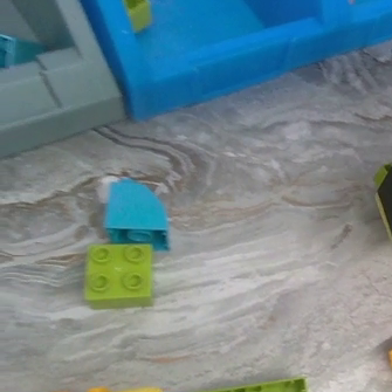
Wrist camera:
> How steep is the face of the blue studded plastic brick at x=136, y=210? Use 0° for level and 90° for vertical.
1°
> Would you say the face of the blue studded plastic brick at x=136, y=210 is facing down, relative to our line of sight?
no
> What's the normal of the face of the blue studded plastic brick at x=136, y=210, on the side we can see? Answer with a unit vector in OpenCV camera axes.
x=0.02, y=-0.47, z=-0.88
